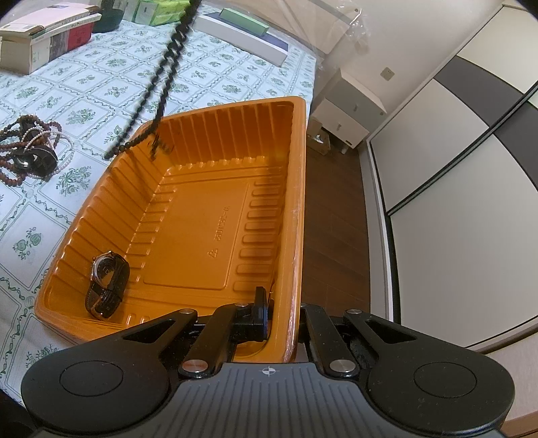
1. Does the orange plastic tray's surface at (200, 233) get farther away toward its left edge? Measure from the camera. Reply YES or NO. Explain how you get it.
Normal (right, down, forward): [-0.15, -0.63, -0.76]
Result: YES
